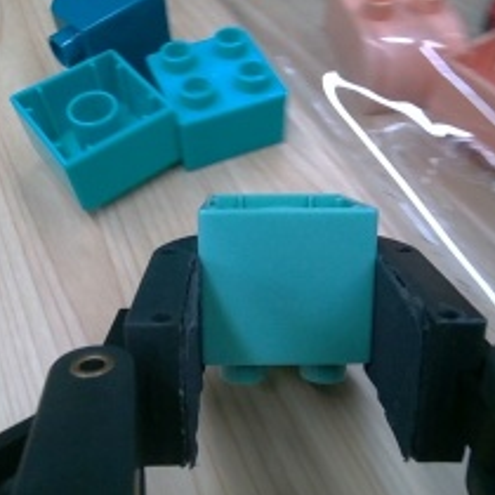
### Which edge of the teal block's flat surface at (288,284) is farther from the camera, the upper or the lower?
lower

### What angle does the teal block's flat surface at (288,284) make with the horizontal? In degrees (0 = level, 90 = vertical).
40 deg

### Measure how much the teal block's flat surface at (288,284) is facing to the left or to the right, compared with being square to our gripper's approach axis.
left by 2 deg

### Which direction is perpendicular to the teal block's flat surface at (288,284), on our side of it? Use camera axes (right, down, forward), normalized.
(0.00, 0.13, -0.99)

